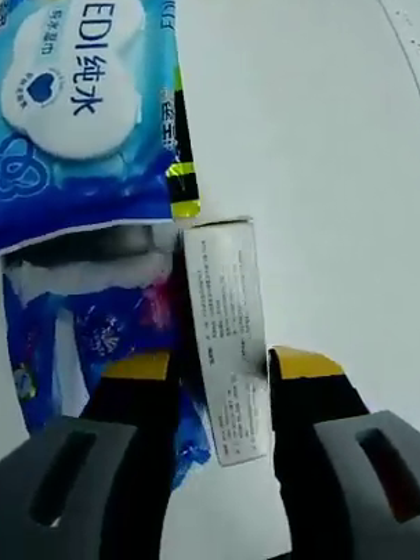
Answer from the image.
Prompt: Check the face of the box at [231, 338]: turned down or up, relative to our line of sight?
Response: down

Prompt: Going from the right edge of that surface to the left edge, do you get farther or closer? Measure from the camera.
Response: closer

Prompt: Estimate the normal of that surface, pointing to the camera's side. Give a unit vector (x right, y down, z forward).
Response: [0.20, 0.16, -0.97]

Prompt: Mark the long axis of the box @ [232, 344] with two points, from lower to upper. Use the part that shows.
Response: [248, 463] and [217, 223]

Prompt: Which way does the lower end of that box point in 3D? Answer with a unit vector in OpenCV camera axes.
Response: [0.12, 0.97, 0.19]

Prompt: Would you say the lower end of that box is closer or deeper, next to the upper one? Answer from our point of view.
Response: deeper

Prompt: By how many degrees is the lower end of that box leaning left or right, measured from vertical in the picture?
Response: right by 7 degrees

